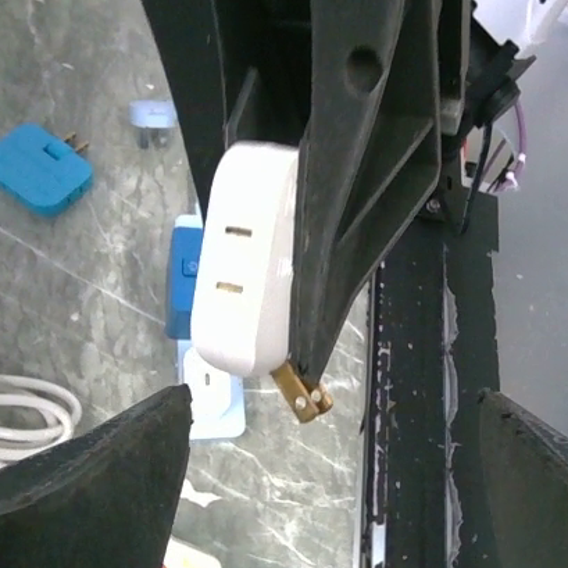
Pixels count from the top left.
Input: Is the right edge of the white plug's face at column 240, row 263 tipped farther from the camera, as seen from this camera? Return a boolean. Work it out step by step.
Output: Normal (right, down, forward): (-0.36, -0.10, -0.93)
Result: false
